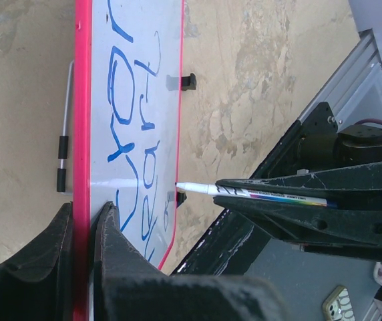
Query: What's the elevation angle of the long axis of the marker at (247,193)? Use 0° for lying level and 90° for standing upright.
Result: 48 deg
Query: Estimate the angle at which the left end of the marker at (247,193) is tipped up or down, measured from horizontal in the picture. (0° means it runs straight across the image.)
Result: 7 deg up
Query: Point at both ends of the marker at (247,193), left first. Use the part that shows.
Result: (175,185) and (335,204)
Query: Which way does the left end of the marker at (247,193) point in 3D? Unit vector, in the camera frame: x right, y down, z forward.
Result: x=-0.99, y=-0.09, z=0.12
